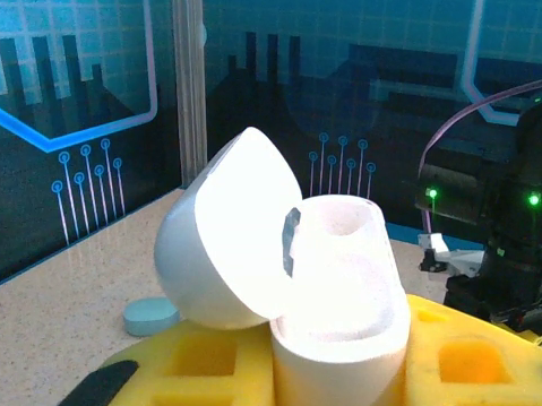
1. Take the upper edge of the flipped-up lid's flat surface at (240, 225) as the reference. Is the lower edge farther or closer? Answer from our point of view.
Closer
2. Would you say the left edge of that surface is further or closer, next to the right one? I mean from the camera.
Closer
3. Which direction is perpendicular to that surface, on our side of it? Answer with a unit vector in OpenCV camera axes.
x=0.76, y=-0.53, z=-0.37
